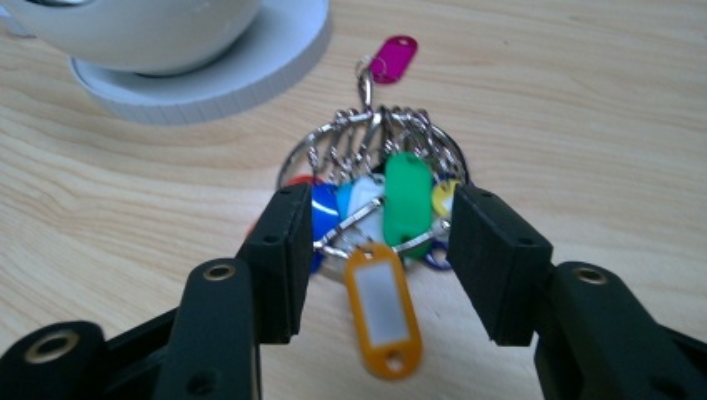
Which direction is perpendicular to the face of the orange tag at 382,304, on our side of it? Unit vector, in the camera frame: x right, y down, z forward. (0.00, -0.25, -0.97)
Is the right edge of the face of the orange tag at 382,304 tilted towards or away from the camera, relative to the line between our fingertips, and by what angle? 0°
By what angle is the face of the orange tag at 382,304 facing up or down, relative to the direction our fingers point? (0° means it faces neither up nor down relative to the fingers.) up by 32°
